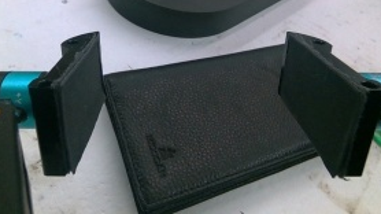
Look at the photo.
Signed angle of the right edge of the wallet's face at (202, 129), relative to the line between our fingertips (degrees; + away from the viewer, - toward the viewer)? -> 10
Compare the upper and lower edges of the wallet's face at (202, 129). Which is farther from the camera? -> upper
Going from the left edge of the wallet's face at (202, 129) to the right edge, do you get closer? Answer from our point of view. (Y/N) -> N
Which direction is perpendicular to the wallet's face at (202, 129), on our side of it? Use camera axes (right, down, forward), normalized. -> x=0.23, y=-0.56, z=-0.80
